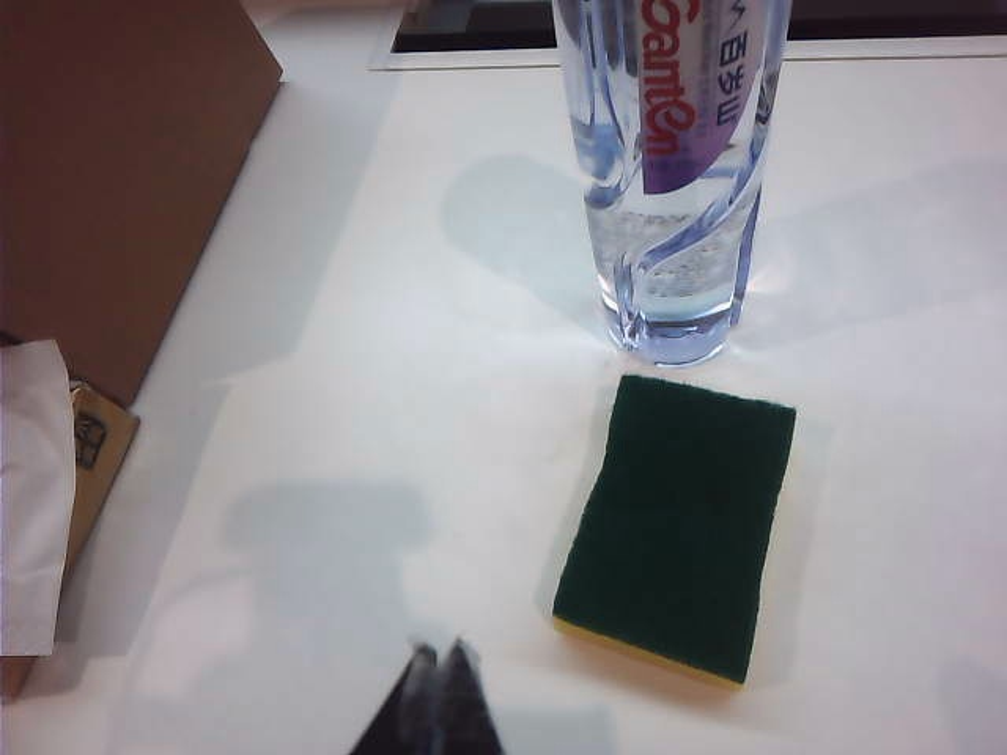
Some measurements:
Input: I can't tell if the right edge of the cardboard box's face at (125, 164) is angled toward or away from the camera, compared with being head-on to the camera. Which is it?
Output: away from the camera
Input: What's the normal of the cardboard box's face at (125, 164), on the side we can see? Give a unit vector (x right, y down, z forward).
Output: (0.95, 0.12, -0.29)
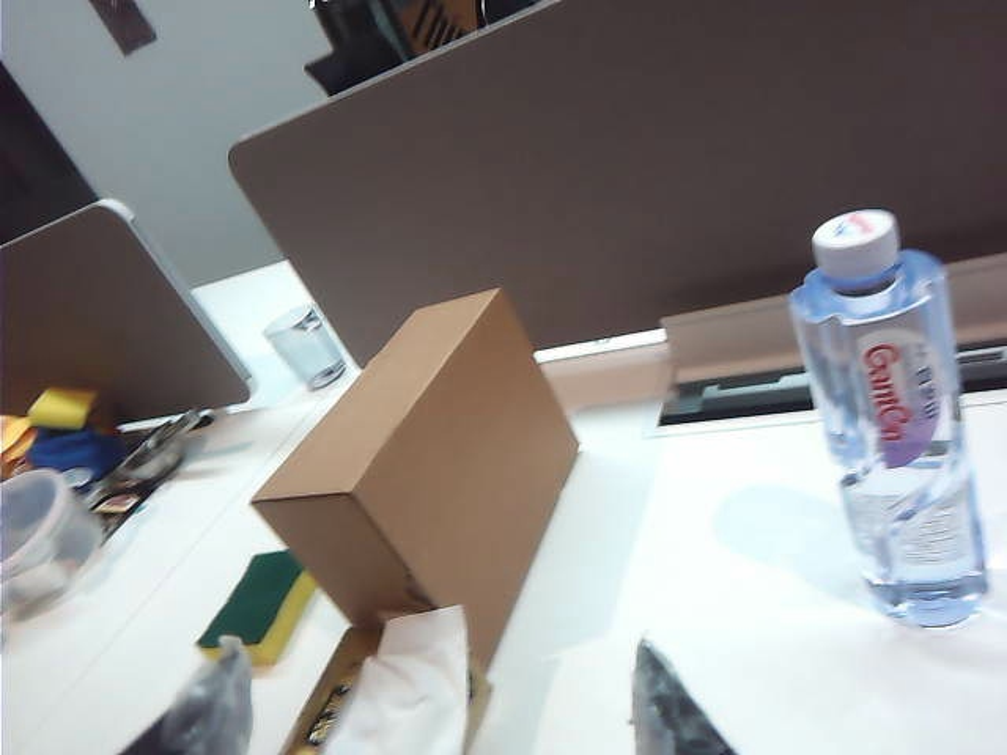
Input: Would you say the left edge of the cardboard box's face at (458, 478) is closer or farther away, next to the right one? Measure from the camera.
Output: closer
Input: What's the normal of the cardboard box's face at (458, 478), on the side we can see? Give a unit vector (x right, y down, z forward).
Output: (0.83, -0.14, -0.54)
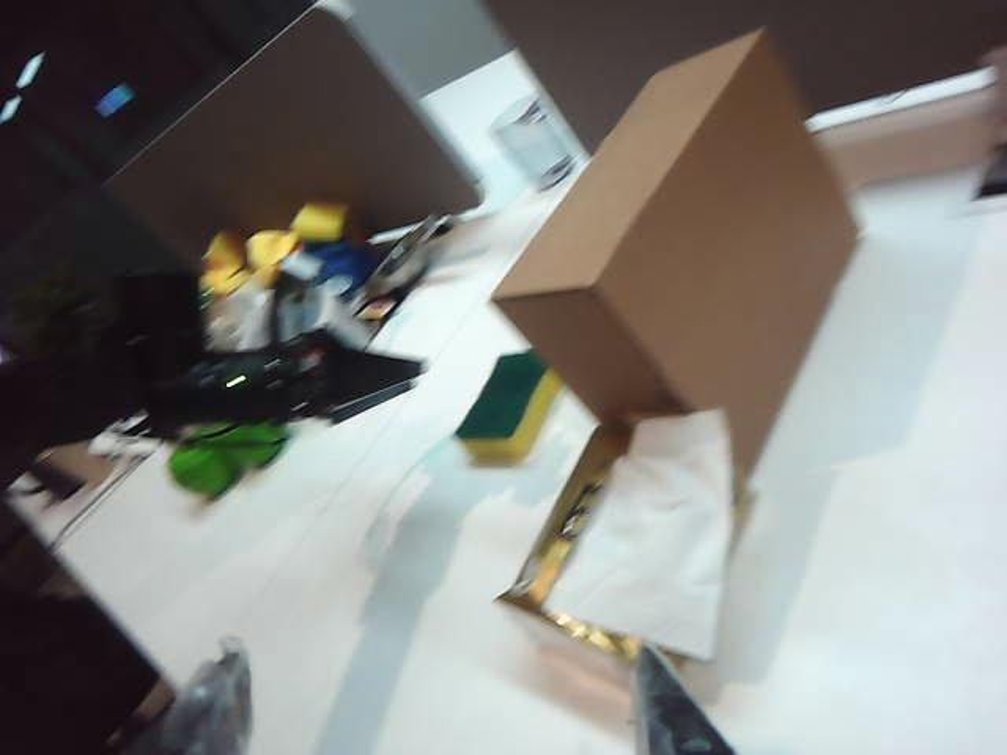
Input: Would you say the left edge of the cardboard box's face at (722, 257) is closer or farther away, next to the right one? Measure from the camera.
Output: closer
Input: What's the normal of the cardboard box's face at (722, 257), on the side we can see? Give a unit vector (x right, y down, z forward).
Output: (0.61, 0.01, -0.79)
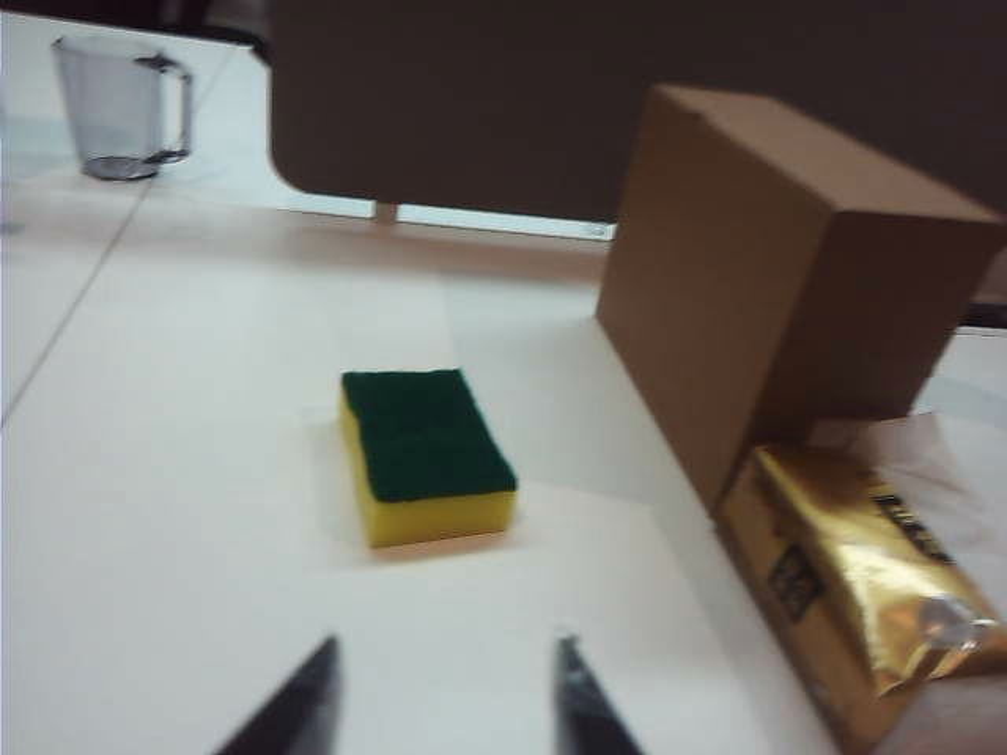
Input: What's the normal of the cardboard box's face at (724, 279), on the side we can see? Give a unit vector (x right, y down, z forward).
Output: (-0.98, -0.04, -0.22)
